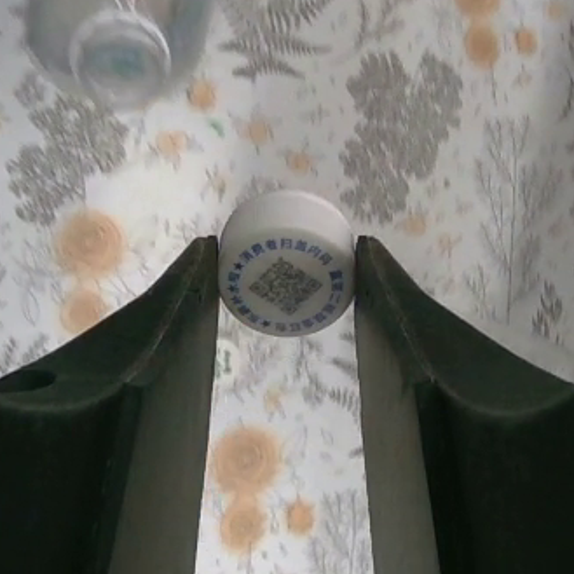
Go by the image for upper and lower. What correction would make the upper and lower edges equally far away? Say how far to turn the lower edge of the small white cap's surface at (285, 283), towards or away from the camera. Turn it towards the camera by 39°.
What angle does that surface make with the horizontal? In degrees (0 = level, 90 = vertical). 35°.
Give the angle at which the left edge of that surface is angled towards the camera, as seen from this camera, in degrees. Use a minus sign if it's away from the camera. 1
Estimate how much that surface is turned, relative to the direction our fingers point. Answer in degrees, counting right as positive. 2
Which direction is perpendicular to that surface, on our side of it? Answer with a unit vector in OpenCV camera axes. [0.02, 0.64, -0.77]
